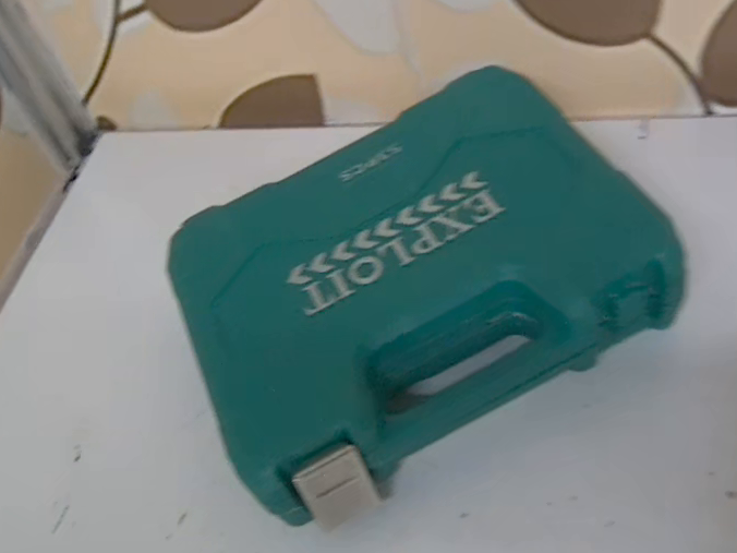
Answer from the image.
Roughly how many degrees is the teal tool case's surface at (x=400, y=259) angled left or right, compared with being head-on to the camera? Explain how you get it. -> Normal (right, down, forward): x=-0.24, y=-0.64, z=-0.73
Result: 16° left.
